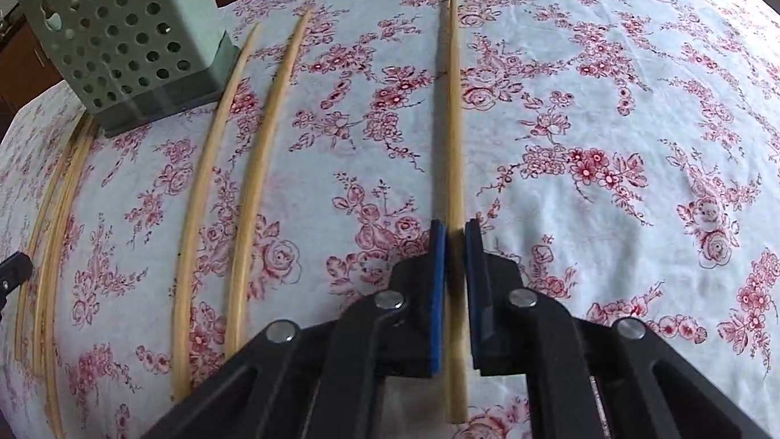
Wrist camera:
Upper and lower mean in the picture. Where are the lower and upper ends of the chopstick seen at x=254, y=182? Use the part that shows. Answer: x=234, y=361 and x=307, y=9
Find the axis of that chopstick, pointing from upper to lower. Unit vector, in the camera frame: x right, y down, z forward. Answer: (0.04, 0.88, -0.47)
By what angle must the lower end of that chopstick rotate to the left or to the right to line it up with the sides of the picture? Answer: turn it to the right by 12°
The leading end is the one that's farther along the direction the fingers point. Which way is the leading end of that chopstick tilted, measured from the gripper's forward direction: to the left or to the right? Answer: to the left
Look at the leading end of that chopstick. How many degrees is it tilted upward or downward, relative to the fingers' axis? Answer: upward by 36°
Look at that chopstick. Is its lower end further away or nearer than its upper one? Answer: nearer
